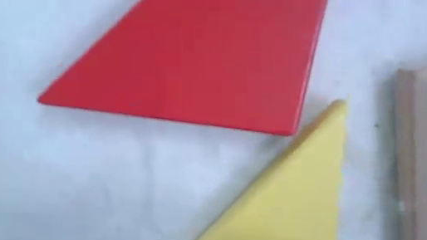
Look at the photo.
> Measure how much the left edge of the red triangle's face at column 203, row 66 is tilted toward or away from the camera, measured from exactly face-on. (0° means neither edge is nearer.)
3° away
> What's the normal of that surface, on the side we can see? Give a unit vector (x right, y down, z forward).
x=-0.03, y=0.03, z=-1.00
